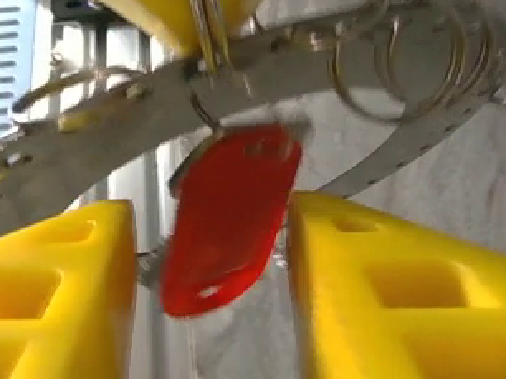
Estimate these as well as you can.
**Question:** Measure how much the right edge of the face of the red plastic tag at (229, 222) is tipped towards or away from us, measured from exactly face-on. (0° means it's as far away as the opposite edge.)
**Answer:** 17 degrees away

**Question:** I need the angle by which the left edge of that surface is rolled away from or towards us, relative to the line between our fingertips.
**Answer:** 11 degrees towards

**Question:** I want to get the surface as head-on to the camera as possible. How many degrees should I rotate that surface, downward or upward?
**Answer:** turn it 39 degrees up

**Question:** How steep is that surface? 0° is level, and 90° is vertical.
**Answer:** 53 degrees

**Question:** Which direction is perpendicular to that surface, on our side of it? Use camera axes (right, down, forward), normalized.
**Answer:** (0.26, 0.58, -0.78)

